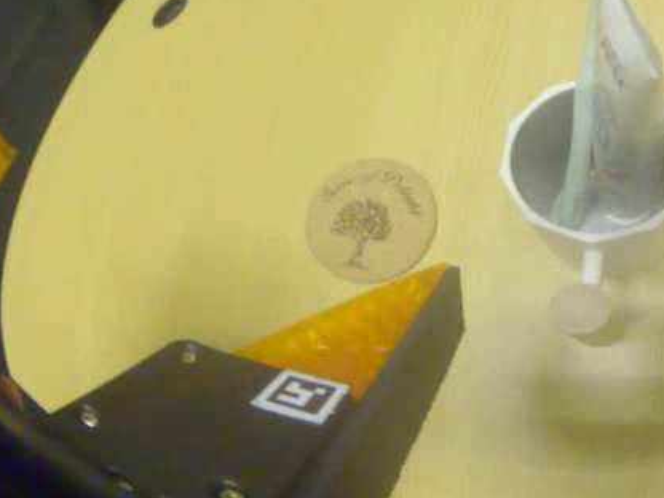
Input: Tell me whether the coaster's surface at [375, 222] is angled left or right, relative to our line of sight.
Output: left
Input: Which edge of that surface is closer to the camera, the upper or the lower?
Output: lower
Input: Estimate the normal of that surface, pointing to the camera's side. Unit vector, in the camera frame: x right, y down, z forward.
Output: x=-0.50, y=-0.24, z=-0.83
